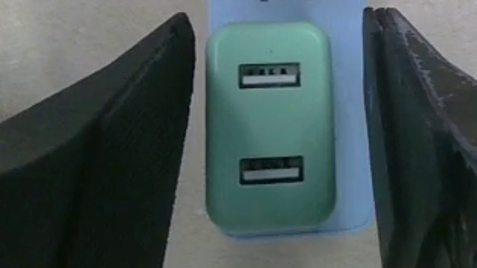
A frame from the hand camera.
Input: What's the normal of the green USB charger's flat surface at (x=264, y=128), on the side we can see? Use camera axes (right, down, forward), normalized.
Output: (-0.04, 0.04, -1.00)
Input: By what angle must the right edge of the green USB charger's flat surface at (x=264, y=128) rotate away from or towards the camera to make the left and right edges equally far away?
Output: 0°.
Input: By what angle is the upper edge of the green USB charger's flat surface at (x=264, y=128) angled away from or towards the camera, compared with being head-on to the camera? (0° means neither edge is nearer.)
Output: 2° towards the camera.
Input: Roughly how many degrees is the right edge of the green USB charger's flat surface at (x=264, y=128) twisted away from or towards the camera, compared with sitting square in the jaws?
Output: 4° away from the camera.
